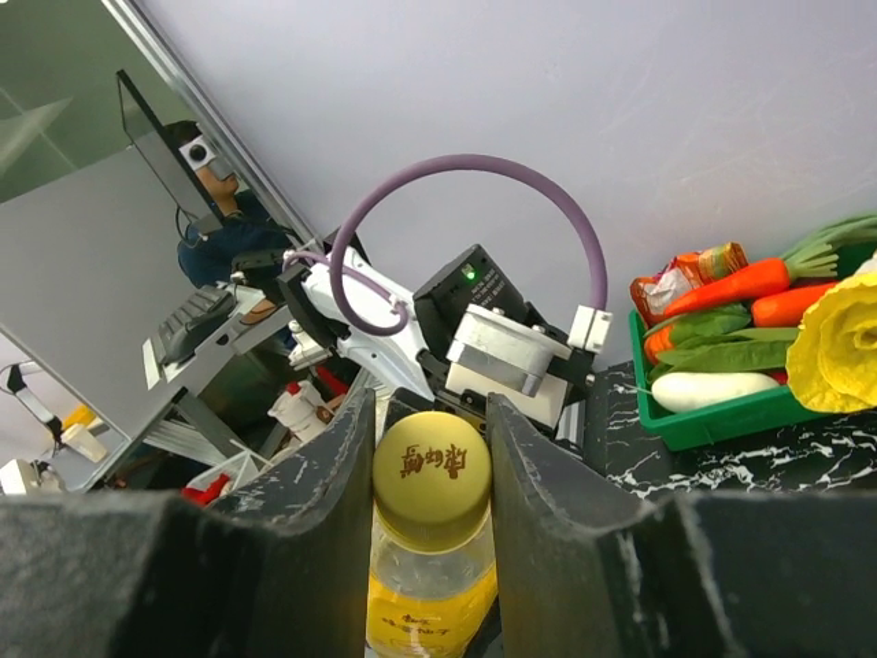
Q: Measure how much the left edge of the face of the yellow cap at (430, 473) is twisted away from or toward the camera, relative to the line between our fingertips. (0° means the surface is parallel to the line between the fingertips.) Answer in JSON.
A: {"direction": "toward", "degrees": 1}
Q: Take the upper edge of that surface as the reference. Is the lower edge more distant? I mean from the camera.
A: no
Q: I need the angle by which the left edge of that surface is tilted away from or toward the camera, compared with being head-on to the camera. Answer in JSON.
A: {"direction": "none", "degrees": 0}
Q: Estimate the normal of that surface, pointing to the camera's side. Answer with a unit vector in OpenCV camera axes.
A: [0.01, -0.49, -0.87]
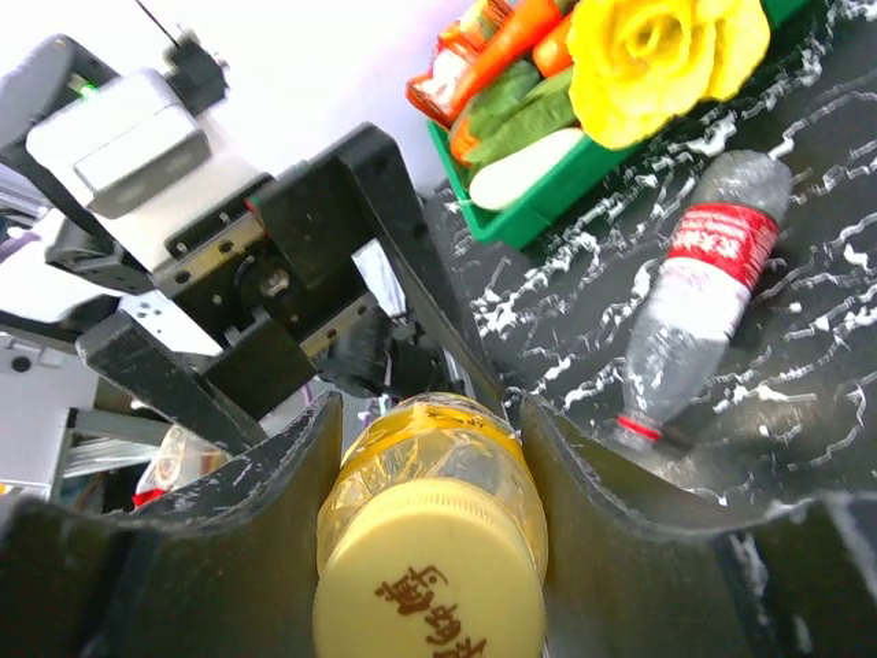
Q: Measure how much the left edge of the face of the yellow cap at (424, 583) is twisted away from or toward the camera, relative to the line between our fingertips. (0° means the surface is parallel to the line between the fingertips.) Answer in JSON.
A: {"direction": "away", "degrees": 1}
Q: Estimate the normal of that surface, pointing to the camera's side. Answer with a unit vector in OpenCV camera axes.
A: [-0.03, -0.02, -1.00]
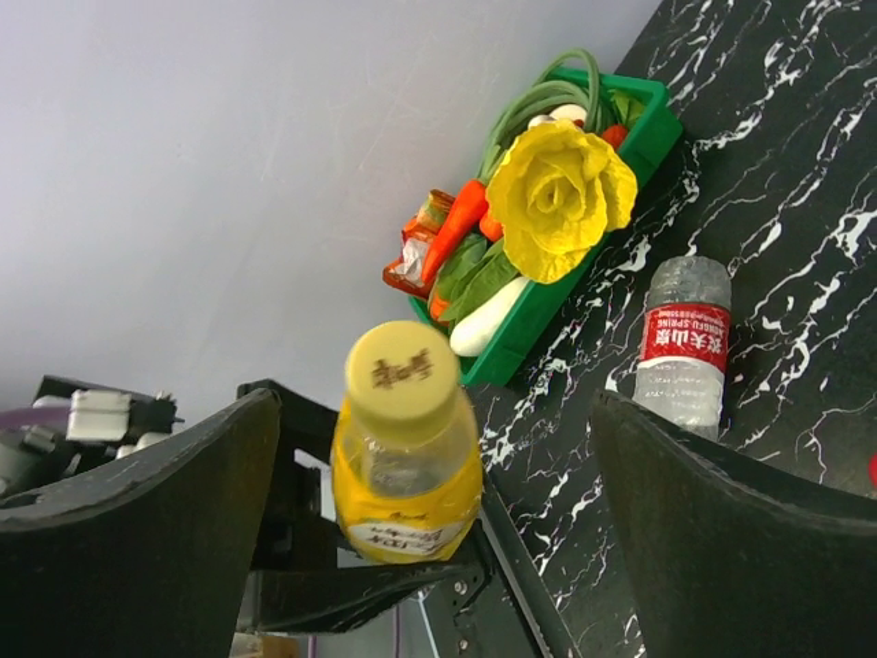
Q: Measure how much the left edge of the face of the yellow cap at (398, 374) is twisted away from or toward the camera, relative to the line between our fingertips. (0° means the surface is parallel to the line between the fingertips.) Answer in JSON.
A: {"direction": "toward", "degrees": 5}
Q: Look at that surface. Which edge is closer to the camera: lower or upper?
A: the lower edge
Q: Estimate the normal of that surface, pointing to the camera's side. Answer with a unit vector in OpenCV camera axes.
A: [0.07, -0.40, -0.91]
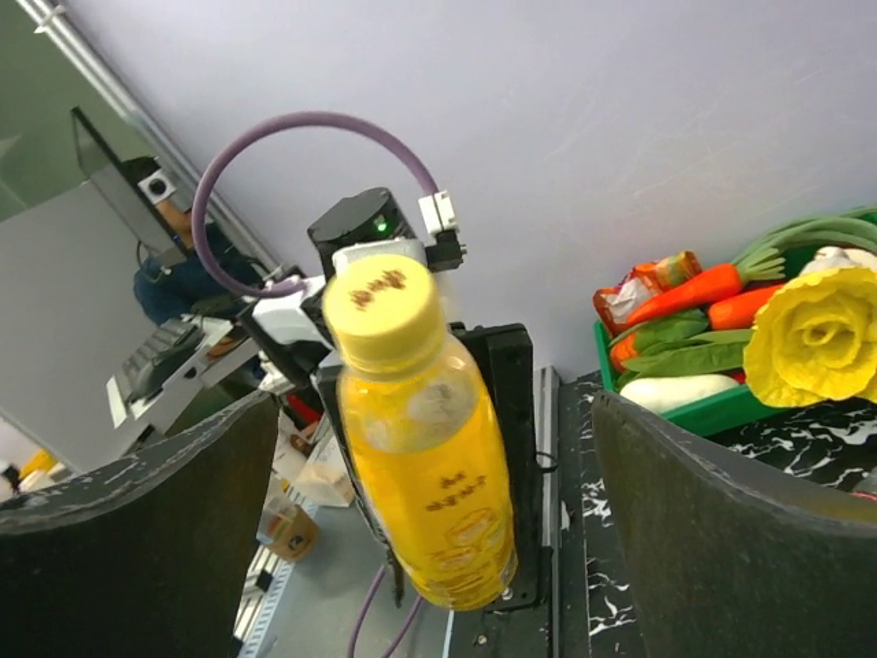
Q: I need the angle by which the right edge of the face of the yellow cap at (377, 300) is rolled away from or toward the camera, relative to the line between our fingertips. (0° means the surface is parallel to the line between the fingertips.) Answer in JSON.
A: {"direction": "toward", "degrees": 8}
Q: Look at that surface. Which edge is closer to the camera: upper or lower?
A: the lower edge
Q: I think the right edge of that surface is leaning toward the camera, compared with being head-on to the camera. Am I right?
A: yes
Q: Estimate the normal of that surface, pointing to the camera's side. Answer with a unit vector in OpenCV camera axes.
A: [-0.16, -0.60, -0.78]
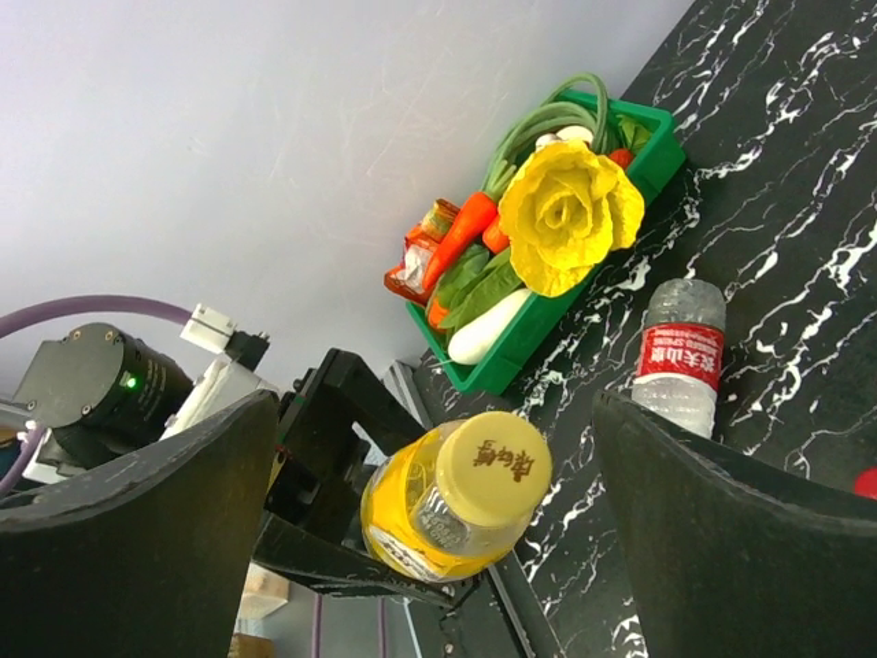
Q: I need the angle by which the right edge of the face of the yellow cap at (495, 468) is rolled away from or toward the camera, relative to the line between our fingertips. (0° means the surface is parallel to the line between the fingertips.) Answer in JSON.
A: {"direction": "away", "degrees": 10}
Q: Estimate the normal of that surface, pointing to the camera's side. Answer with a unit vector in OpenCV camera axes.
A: [0.15, -0.30, -0.94]
